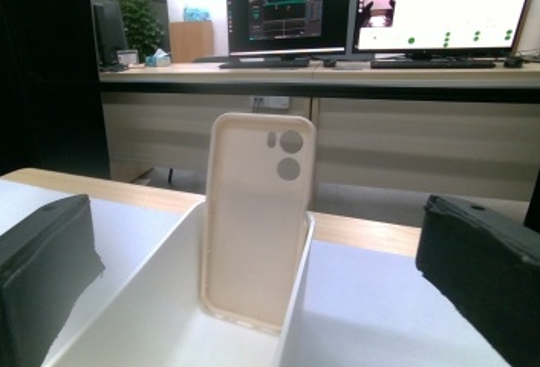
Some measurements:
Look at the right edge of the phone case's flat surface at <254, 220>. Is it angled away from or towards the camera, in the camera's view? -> Towards.
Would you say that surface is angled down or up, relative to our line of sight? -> Down.
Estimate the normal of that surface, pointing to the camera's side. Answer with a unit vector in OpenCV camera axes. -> x=-0.23, y=0.10, z=-0.97
